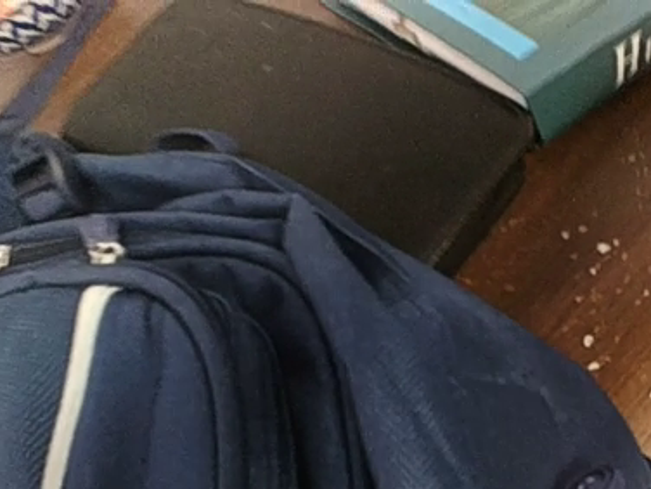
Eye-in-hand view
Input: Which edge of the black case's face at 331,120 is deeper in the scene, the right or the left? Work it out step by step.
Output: Normal (right, down, forward): x=-0.28, y=-0.44, z=-0.85
Result: left
